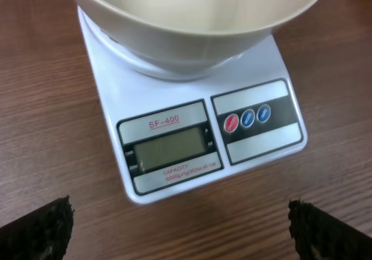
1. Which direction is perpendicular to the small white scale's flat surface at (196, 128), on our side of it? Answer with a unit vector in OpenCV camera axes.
[0.17, -0.12, -0.98]
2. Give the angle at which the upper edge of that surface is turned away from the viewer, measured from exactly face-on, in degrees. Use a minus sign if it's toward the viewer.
8
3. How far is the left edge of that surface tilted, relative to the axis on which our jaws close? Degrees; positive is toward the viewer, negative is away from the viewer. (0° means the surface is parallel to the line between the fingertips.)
10
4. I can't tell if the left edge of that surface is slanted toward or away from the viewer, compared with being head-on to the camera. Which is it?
toward
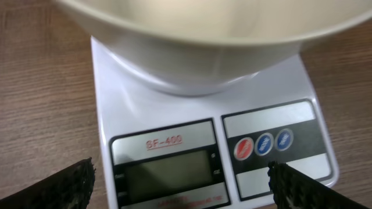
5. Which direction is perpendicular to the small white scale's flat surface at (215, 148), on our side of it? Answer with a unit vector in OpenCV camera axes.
[0.08, -0.19, -0.98]
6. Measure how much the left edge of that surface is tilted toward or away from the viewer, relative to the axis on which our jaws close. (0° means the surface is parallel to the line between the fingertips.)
toward by 4 deg
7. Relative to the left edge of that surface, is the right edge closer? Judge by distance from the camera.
no
